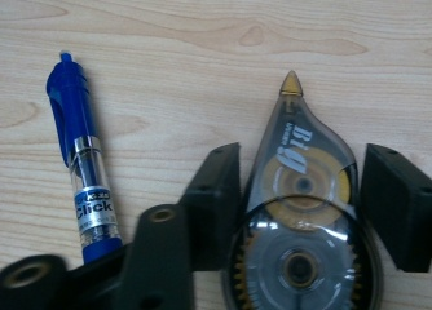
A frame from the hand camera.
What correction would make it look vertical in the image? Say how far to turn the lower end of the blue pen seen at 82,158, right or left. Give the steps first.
Ends: lower 106,256; upper 58,52
Result: turn it left by 13 degrees
